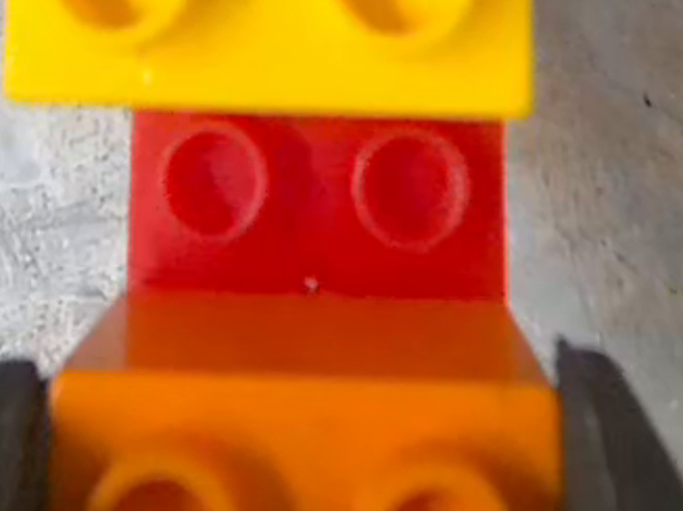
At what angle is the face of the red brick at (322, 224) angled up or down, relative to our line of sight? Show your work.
Normal (right, down, forward): x=0.01, y=0.34, z=-0.94
Result: Down by 19 deg

